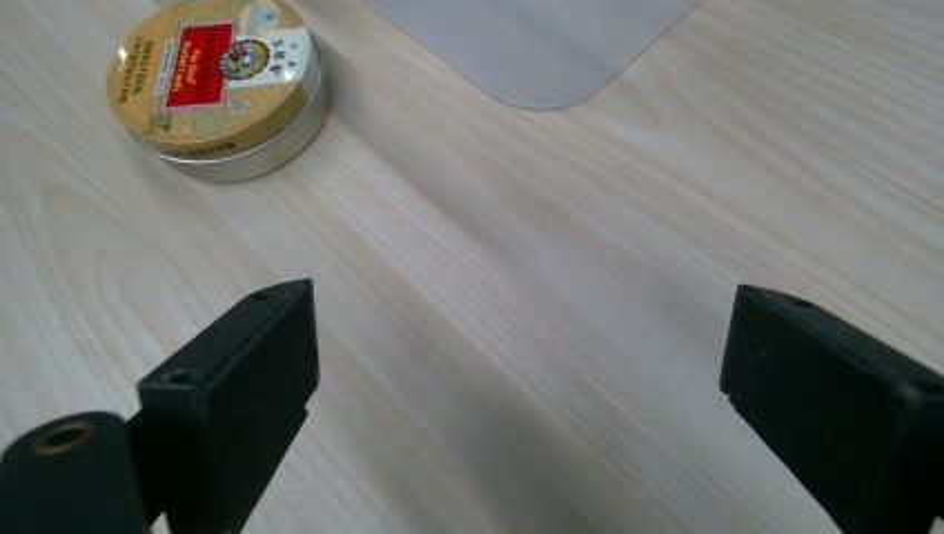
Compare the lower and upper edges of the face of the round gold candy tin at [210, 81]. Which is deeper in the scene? upper
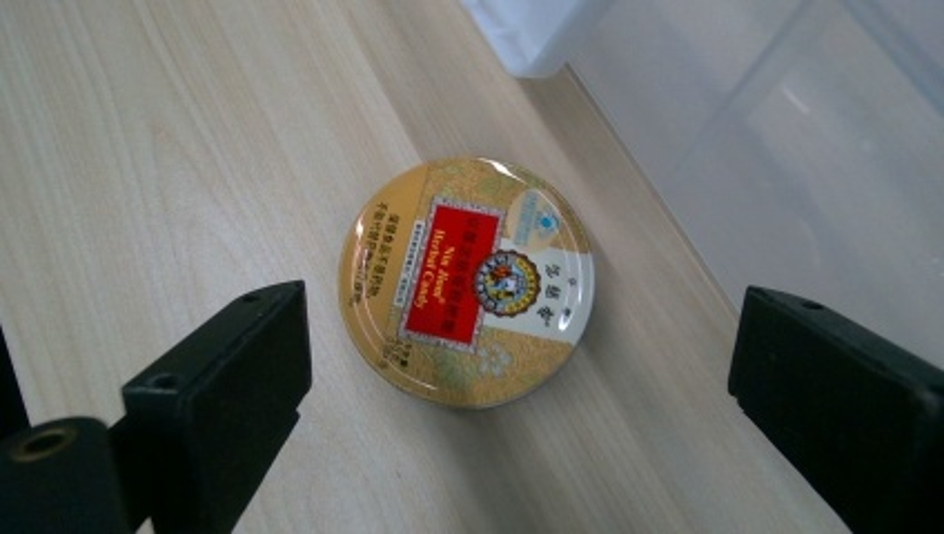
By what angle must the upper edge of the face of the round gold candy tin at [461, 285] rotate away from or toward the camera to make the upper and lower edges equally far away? turn it toward the camera by 12°
